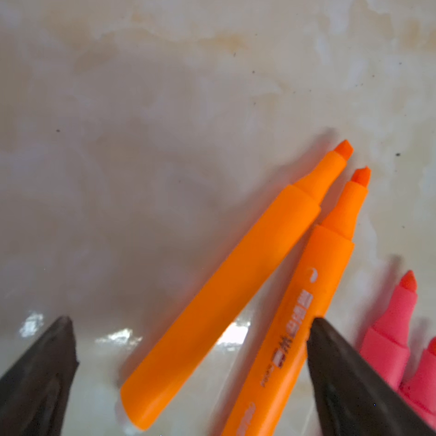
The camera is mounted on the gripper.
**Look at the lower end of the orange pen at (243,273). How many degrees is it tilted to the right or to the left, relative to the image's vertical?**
39° left

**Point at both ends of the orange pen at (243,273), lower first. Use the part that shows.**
(120,423) and (349,142)

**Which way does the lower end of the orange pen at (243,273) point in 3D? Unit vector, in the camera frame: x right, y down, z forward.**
[-0.67, 0.74, -0.02]

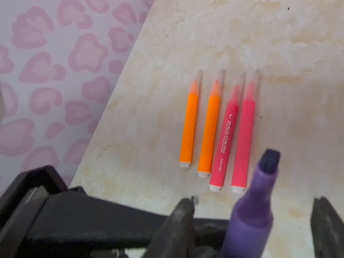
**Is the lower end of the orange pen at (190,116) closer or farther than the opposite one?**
Closer

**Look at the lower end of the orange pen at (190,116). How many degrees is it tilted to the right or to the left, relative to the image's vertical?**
8° left

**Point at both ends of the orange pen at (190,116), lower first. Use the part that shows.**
(184,167) and (197,69)

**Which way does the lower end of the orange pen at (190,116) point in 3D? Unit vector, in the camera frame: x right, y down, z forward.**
[-0.14, 0.93, -0.33]

